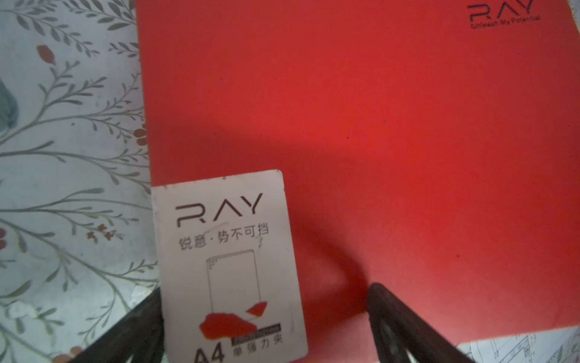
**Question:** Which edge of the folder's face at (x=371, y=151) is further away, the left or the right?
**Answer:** the right edge

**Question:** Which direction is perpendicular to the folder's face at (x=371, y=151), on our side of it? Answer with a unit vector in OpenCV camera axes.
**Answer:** (0.17, -0.06, -0.98)

